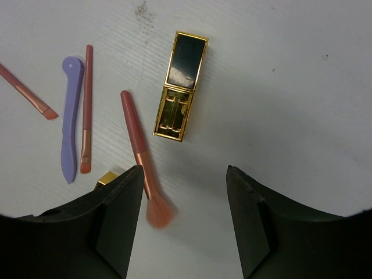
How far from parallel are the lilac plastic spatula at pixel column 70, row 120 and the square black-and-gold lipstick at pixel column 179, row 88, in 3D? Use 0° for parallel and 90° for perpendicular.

5°.

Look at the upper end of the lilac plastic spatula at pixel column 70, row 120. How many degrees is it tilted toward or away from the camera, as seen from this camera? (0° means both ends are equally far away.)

Toward the camera by 12°.

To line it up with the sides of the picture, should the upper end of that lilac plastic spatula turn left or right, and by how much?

Turn it left by 4°.

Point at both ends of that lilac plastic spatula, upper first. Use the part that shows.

column 75, row 57 and column 65, row 183

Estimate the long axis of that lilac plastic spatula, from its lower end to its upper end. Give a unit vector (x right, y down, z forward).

(0.18, -0.96, -0.22)

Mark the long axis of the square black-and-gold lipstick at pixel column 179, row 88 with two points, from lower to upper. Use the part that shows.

column 166, row 137 and column 193, row 34

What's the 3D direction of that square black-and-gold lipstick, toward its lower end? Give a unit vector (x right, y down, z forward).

(-0.27, 0.94, 0.22)

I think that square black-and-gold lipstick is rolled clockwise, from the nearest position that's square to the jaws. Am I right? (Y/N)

Y

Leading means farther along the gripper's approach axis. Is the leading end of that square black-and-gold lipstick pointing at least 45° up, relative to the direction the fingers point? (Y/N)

Y

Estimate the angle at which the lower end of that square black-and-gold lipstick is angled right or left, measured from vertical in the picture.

Left by 15°.

